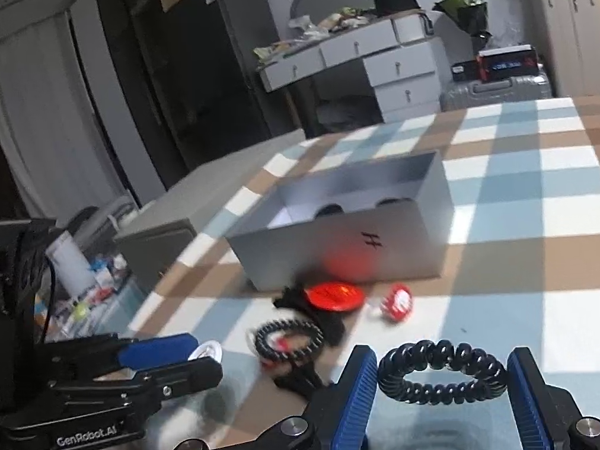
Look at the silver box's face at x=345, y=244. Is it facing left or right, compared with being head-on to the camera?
left
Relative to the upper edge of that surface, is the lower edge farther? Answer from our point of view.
yes
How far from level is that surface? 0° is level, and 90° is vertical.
89 deg
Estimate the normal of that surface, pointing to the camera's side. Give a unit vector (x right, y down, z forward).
(-0.46, 0.52, -0.72)
